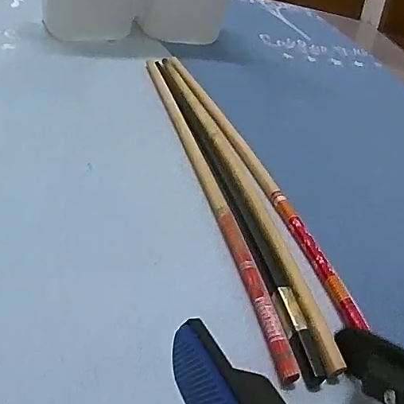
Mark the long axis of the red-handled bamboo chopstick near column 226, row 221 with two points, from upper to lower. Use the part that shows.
column 146, row 63 and column 291, row 384
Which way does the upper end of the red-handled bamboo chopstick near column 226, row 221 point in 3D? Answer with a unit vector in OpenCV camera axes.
[-0.29, -0.65, 0.71]
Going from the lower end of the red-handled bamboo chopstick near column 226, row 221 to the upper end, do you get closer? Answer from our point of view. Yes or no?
no
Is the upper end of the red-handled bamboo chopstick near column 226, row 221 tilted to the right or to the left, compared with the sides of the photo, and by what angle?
24° left
